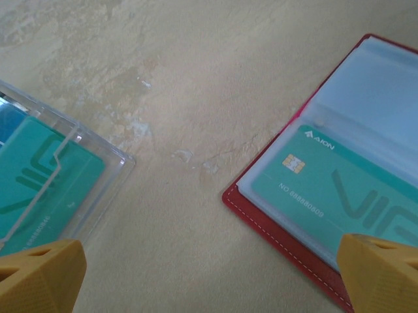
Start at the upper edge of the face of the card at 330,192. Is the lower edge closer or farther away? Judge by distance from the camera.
Closer.

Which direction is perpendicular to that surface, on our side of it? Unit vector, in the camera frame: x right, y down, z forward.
(-0.21, -0.39, -0.89)

